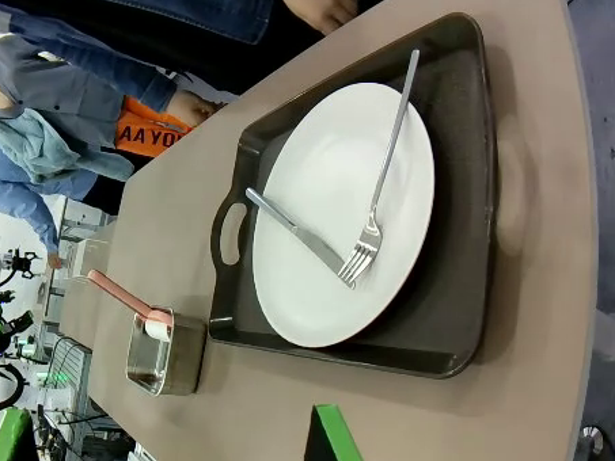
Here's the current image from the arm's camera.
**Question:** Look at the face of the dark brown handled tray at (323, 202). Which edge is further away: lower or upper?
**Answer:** The upper edge

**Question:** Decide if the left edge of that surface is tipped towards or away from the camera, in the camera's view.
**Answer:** Away from the camera

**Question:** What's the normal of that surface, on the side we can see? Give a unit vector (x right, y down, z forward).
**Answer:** [-0.74, -0.27, -0.62]

